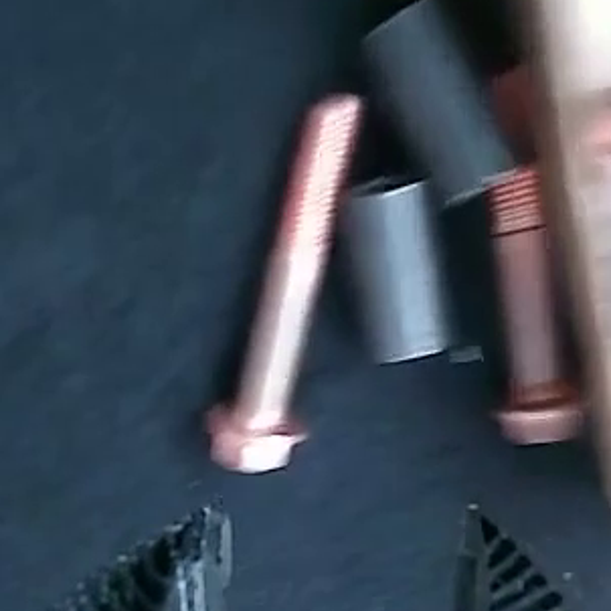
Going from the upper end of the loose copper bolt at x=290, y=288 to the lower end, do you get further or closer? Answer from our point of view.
Further
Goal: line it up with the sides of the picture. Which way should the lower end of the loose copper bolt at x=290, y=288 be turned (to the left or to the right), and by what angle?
Turn it right by 14 degrees
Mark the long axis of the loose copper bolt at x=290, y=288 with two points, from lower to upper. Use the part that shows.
x=242, y=473 and x=341, y=91
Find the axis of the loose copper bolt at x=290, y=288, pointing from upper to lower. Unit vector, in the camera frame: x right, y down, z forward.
x=-0.25, y=0.95, z=0.19
